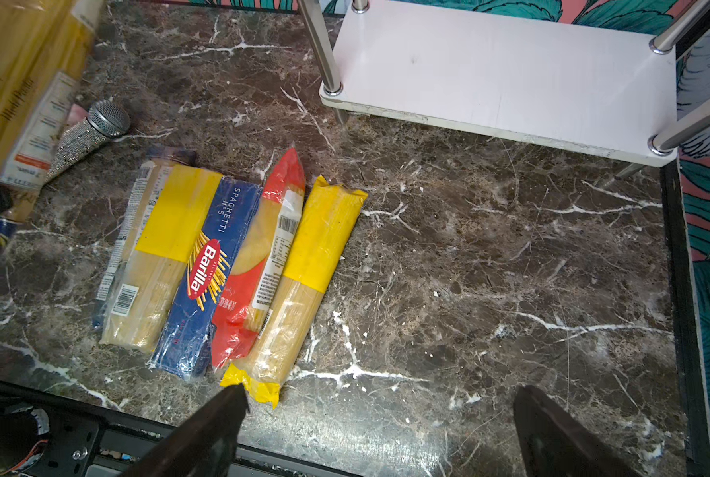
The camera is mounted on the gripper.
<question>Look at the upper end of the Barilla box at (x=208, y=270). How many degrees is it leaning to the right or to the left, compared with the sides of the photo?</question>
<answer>to the right by 20°</answer>
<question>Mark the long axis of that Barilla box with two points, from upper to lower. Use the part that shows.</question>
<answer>(x=242, y=179) and (x=168, y=378)</answer>
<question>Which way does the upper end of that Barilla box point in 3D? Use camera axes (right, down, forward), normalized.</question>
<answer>x=0.24, y=-0.93, z=0.26</answer>
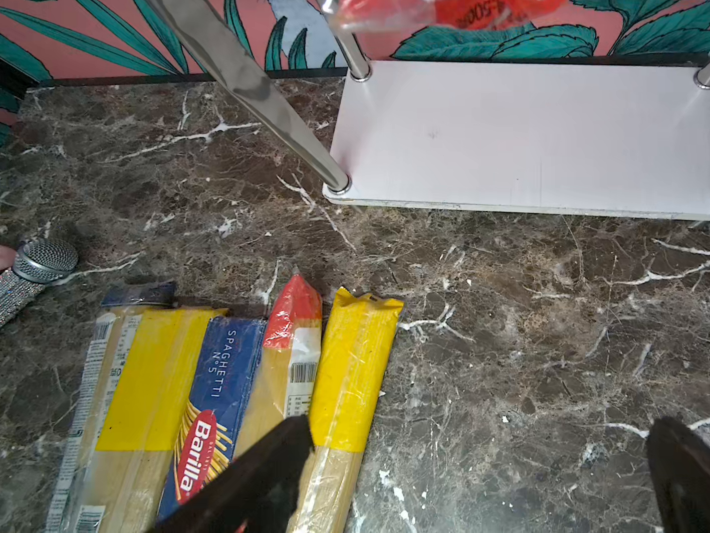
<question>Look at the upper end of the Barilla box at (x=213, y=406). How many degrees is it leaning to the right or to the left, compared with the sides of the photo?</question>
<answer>to the right by 16°</answer>
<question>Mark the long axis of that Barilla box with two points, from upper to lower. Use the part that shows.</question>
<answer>(x=239, y=316) and (x=181, y=517)</answer>
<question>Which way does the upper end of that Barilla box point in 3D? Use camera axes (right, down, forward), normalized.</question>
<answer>x=0.18, y=-0.96, z=0.23</answer>
